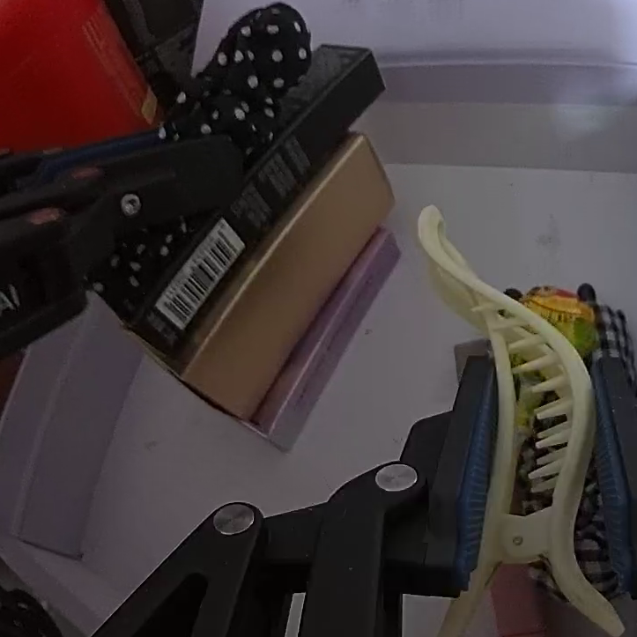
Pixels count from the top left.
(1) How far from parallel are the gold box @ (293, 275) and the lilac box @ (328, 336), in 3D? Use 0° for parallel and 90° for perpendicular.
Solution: 2°
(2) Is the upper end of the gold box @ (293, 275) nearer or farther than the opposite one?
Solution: farther
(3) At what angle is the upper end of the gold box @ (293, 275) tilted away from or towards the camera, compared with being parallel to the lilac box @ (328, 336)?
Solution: 0°
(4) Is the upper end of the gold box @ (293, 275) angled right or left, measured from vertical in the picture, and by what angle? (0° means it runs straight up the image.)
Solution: 36° right
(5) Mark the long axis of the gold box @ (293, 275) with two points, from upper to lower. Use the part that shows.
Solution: (387, 154) and (208, 400)
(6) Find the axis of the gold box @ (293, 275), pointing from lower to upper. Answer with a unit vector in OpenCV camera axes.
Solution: [0.56, -0.80, 0.21]
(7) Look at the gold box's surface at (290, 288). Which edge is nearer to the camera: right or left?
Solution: the left edge
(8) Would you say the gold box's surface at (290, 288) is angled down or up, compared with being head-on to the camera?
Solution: down
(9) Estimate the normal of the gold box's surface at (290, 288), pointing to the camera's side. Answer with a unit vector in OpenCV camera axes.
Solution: [0.71, 0.33, -0.63]
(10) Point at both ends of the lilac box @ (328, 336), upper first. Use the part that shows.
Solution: (393, 233) and (267, 441)
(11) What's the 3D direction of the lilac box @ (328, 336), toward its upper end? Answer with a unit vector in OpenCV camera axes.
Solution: [0.53, -0.82, 0.21]
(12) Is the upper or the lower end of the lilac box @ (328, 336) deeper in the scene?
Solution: the upper end
